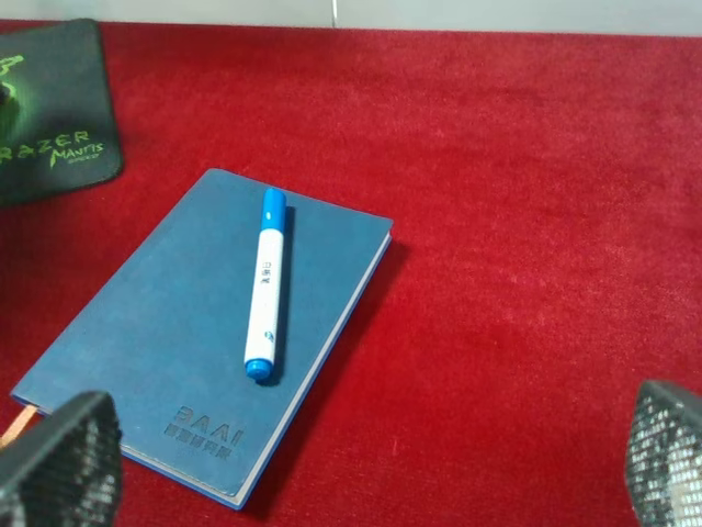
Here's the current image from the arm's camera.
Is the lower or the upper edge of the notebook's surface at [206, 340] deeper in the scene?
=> Upper.
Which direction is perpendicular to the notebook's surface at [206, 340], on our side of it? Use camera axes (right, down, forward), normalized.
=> (-0.05, -0.64, -0.76)
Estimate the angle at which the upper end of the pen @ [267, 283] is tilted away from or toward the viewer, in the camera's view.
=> 39° away.
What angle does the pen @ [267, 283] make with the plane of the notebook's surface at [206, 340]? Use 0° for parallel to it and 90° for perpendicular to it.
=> 0°.
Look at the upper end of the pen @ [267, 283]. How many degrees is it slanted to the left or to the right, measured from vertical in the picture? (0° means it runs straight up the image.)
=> 6° right.
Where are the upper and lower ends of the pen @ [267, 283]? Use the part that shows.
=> [277, 189] and [256, 379]
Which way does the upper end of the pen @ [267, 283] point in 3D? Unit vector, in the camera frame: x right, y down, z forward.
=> (0.00, -0.76, 0.65)
